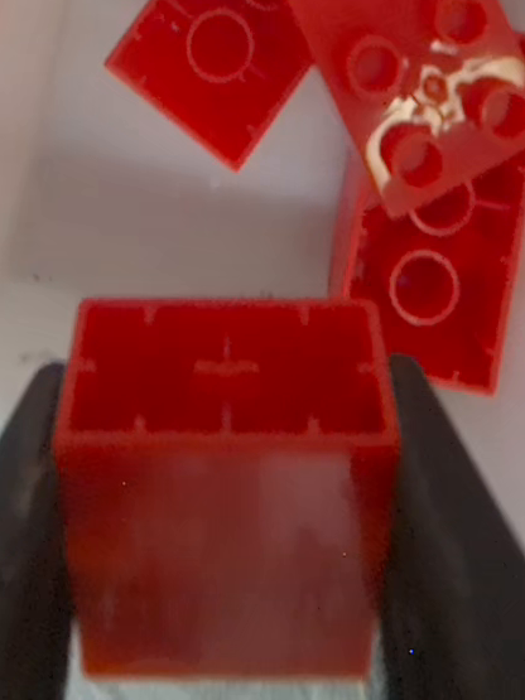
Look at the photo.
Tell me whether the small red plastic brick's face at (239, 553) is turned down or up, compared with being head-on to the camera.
Down.

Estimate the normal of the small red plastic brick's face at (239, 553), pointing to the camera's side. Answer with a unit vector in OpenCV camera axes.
x=0.03, y=0.64, z=-0.77

